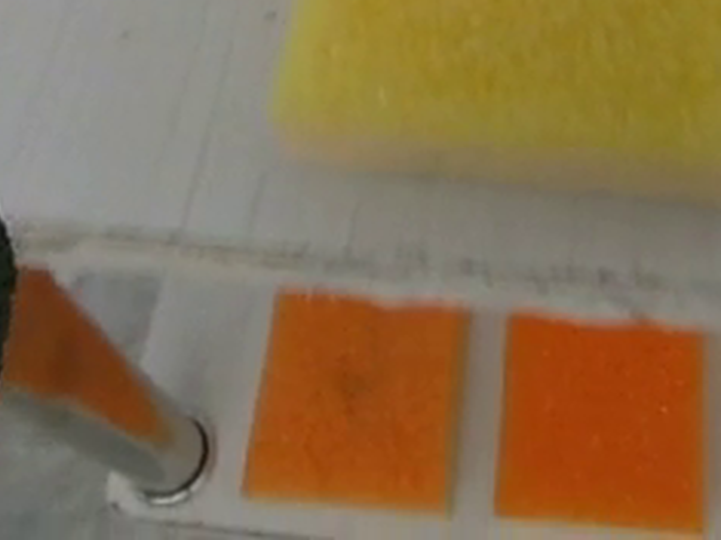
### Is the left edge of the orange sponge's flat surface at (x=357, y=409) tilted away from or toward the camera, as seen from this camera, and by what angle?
7 deg away

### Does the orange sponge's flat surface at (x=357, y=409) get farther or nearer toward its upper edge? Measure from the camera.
farther

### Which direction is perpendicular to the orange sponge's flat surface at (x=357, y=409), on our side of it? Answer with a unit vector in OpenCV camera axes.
[-0.11, -0.30, -0.95]

